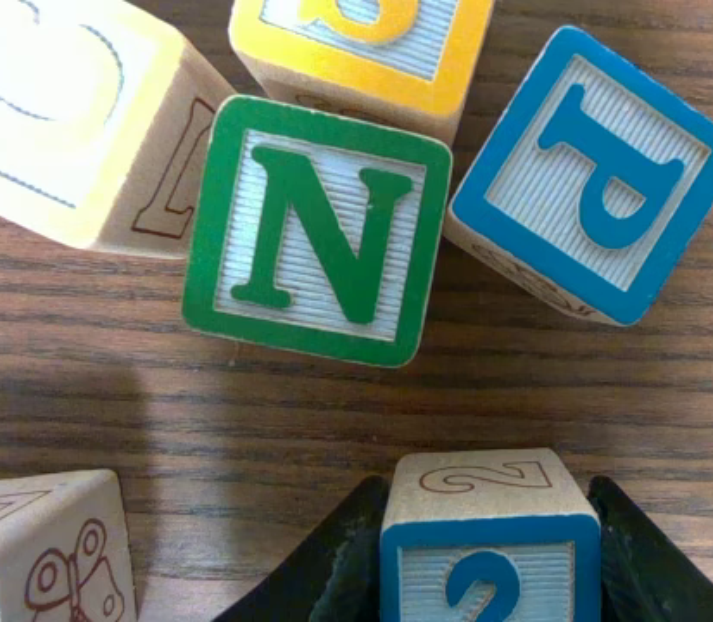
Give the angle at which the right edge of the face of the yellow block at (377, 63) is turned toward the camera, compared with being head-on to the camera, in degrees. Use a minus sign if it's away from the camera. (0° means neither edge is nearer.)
3
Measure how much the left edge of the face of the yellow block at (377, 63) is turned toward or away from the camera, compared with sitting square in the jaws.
toward the camera by 7°
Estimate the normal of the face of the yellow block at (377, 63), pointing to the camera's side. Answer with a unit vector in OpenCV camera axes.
[-0.10, 0.04, -0.99]
